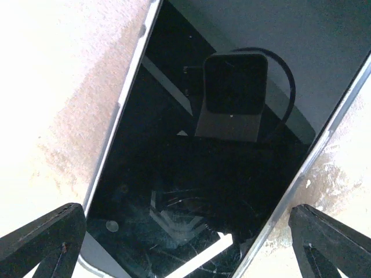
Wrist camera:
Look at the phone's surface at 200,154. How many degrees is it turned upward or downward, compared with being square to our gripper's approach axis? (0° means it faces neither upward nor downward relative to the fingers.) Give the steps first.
Normal (right, down, forward): x=-0.14, y=0.21, z=-0.97
Fingers: x=0.01, y=-0.44, z=0.90
Result: 14° upward.
